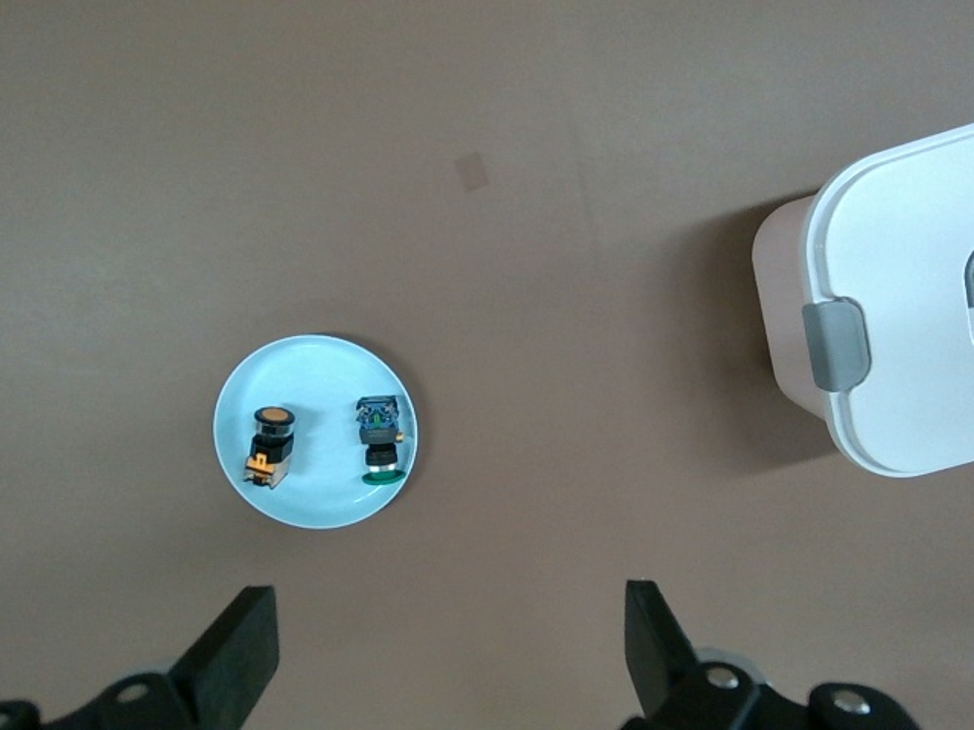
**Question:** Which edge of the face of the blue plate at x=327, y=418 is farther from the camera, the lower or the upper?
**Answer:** The lower edge

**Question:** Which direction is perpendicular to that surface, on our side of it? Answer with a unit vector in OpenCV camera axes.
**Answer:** (0.04, 0.17, -0.98)

